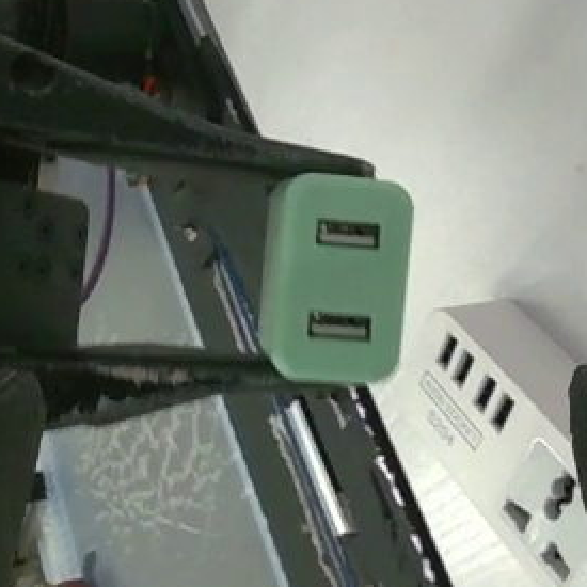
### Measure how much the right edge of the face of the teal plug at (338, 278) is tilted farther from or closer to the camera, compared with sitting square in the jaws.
0°

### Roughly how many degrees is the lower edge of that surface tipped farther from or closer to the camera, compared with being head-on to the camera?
Farther by 5°

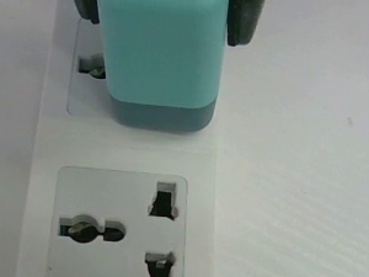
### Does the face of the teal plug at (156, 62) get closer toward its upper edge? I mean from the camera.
Yes

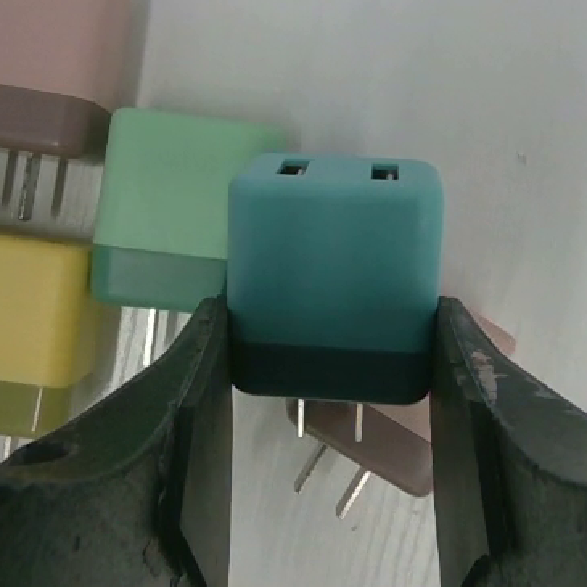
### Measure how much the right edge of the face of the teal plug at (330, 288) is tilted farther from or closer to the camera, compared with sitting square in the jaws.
Closer by 2°

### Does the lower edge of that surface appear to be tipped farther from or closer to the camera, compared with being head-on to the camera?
Farther

